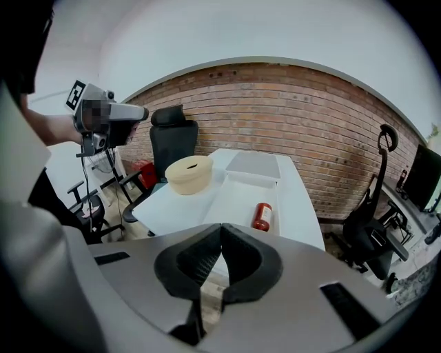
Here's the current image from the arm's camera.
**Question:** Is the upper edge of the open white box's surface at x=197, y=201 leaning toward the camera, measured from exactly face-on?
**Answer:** no

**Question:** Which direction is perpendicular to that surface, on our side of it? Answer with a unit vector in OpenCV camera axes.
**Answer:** (-0.03, -0.86, -0.51)

